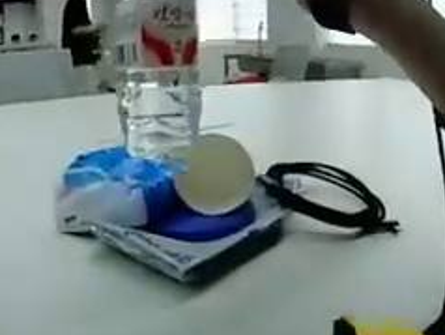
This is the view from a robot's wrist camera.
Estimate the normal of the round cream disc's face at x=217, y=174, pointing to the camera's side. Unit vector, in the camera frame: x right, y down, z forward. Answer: [-0.07, 0.06, -1.00]
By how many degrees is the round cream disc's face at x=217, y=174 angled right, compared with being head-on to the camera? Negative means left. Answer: -5
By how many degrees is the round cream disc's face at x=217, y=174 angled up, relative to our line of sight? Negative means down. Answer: -5
